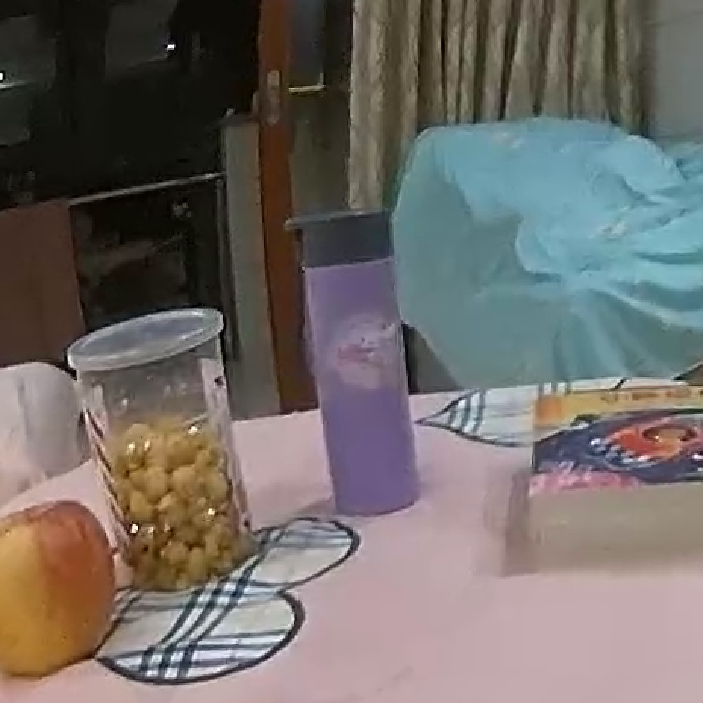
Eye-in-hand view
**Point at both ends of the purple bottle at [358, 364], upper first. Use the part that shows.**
[344, 213] and [382, 515]

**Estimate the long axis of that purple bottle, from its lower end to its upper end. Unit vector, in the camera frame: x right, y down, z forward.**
x=-0.14, y=-0.98, z=-0.12

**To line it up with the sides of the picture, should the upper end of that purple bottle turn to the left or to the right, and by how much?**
turn it to the right by 7°

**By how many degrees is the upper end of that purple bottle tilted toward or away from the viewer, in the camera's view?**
toward the viewer by 8°

